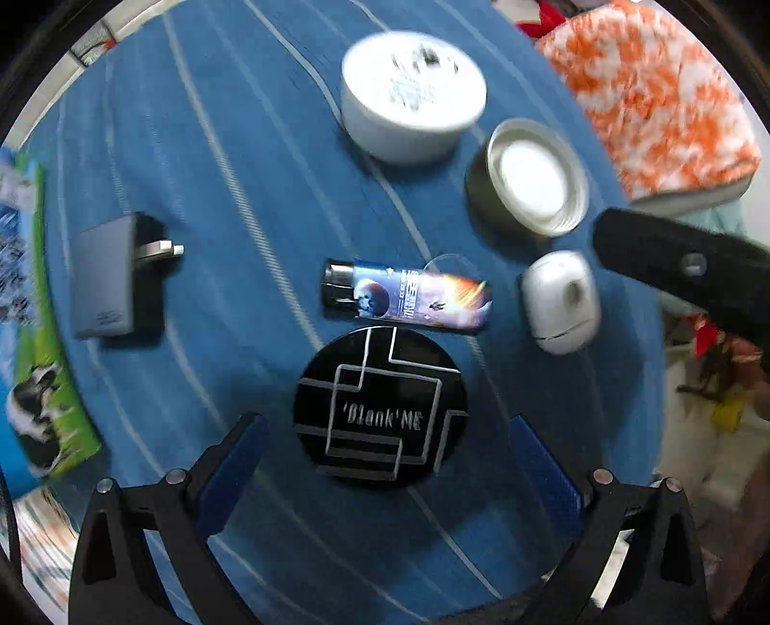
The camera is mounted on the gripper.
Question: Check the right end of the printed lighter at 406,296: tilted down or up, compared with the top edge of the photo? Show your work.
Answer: Ends: right 491,311; left 322,284
Result: Down

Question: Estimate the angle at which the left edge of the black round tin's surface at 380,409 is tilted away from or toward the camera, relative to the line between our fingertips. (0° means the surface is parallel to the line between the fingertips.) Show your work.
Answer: Normal (right, down, forward): (0.13, 0.03, -0.99)
Line between the fingertips: (1.00, 0.01, 0.00)
Result: Toward the camera by 7 degrees

